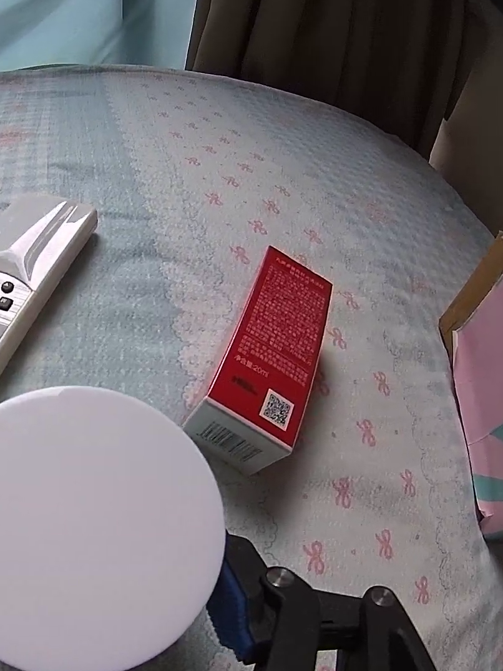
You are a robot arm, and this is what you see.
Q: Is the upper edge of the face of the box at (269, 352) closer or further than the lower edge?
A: further
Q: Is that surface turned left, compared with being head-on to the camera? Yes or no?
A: no
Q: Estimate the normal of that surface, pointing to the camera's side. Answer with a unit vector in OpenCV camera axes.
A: (0.40, -0.54, -0.74)
